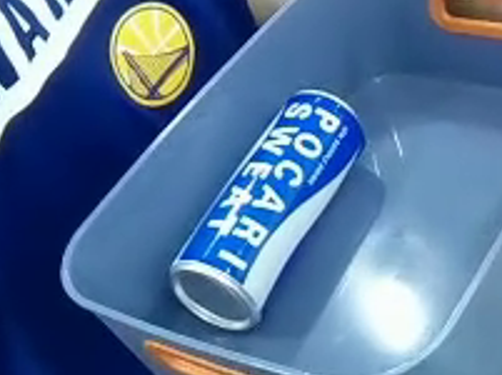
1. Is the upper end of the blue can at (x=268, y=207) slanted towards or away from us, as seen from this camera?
Away.
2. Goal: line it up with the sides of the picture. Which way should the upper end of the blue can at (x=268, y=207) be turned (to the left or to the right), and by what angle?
Turn it left by 36°.
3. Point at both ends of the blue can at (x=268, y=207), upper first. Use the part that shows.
(x=345, y=103) and (x=193, y=314)
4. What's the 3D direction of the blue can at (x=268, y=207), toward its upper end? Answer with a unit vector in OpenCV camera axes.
[0.51, -0.70, 0.49]
